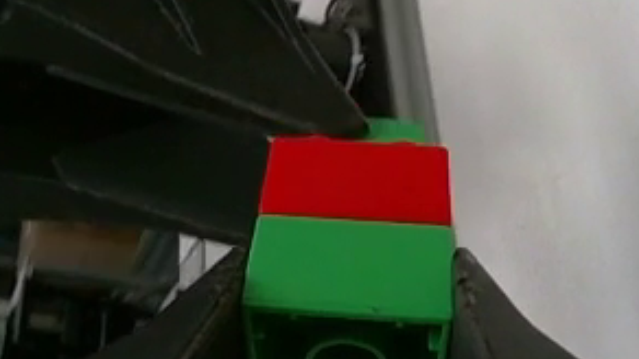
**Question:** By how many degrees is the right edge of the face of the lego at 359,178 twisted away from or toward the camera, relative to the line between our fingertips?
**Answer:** 1° away

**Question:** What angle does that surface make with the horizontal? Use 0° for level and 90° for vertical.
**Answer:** 65°

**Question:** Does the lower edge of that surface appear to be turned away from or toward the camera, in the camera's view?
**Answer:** toward

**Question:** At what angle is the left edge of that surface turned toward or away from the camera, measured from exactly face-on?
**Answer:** 0°

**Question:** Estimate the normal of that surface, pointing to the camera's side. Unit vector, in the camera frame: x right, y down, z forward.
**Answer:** [-0.03, -0.71, -0.71]

